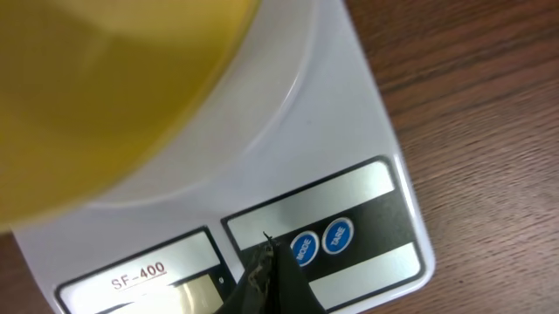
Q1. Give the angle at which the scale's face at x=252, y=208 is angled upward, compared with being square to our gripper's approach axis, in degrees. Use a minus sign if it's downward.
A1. 18

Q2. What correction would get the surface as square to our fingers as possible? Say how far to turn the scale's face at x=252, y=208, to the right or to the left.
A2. Turn it 1 degree left

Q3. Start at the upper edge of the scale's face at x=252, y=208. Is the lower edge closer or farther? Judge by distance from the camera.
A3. Farther

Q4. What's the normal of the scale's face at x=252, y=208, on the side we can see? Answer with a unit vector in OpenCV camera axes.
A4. (0.02, 0.15, -0.99)

